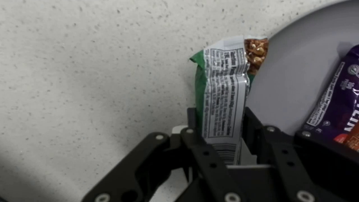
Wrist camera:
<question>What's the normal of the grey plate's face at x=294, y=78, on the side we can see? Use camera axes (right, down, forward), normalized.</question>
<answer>[0.04, 0.41, -0.91]</answer>
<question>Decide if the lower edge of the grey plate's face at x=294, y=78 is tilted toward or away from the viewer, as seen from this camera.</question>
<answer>away</answer>
